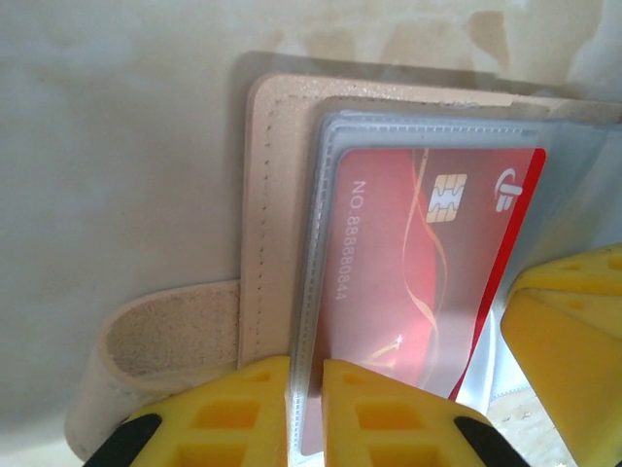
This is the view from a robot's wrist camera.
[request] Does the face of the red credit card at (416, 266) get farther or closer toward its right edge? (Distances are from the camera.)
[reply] farther
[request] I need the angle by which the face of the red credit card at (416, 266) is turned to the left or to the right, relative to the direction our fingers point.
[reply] 22 degrees right
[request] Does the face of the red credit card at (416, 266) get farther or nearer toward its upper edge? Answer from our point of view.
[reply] nearer
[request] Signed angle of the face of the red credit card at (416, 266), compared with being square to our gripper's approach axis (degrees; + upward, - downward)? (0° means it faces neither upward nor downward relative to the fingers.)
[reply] -2
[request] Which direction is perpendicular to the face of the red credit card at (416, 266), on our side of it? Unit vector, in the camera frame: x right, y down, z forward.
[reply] [0.38, 0.43, -0.82]
